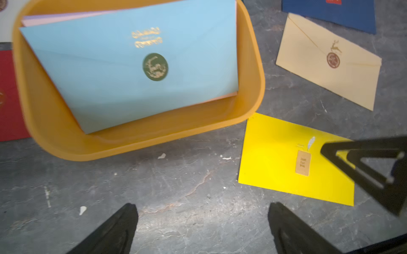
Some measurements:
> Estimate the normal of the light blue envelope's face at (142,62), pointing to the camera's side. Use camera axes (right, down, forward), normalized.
(0.28, 0.43, -0.86)
